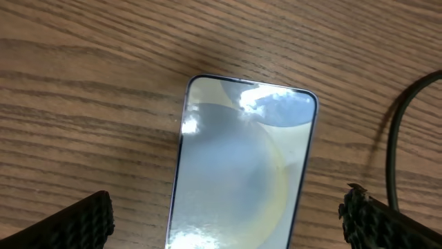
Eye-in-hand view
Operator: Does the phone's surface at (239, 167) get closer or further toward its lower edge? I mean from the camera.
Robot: Further
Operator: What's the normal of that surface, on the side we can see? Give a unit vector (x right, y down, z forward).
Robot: [0.05, 0.14, -0.99]
